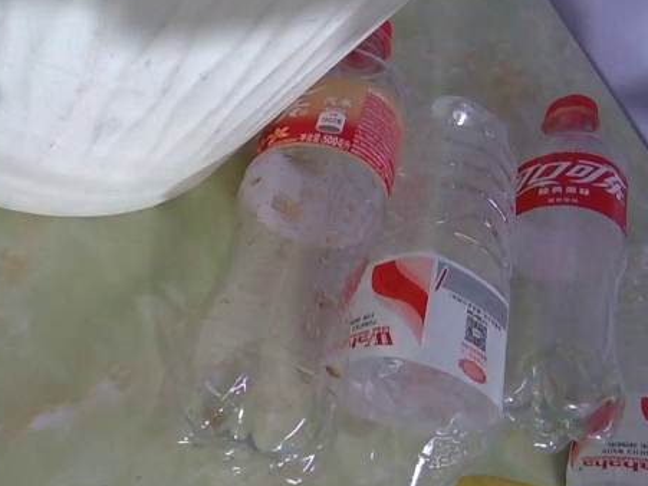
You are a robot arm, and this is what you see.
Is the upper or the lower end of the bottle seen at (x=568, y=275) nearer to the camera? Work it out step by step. Ends: lower (x=560, y=452); upper (x=576, y=94)
Axis, upper to lower (right, down, forward): (-0.20, 0.81, -0.55)
Result: the lower end
